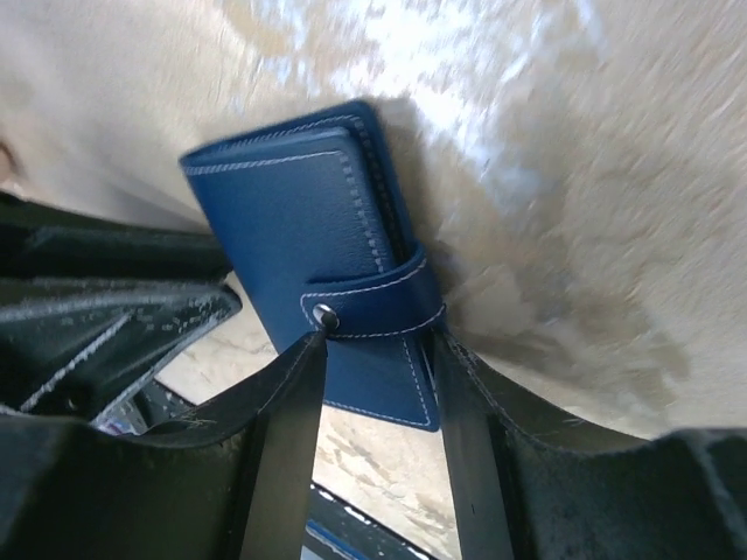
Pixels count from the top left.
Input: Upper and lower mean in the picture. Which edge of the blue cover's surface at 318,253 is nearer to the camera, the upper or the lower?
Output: The upper edge
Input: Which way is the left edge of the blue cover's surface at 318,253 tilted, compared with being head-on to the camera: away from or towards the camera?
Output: Away from the camera
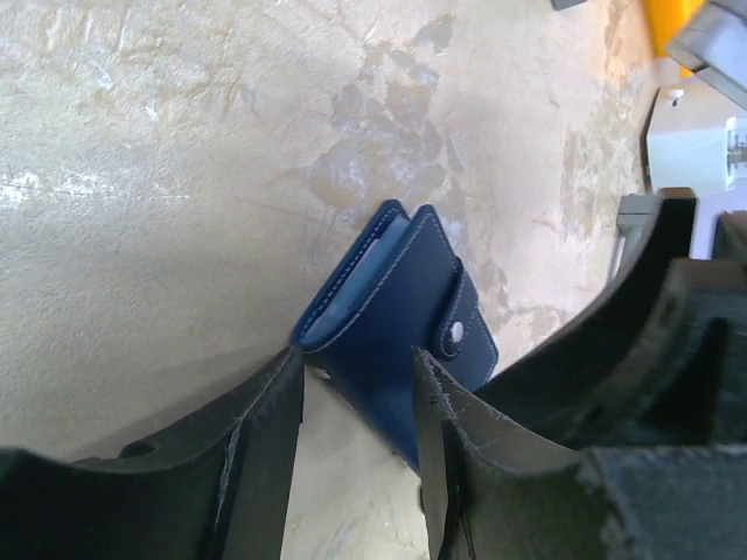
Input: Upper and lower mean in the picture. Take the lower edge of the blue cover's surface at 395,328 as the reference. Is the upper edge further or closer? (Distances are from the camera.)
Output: Closer
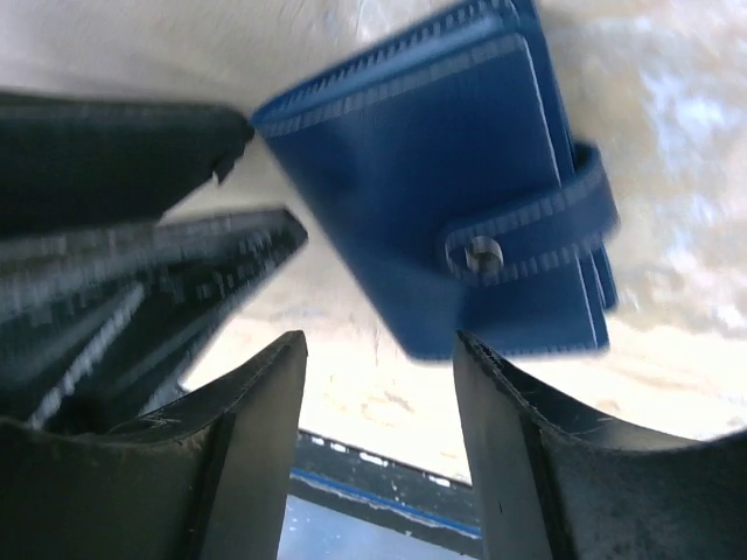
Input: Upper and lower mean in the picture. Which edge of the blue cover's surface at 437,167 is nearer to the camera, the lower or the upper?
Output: The upper edge
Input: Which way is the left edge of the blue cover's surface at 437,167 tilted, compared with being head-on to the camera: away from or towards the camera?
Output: Away from the camera
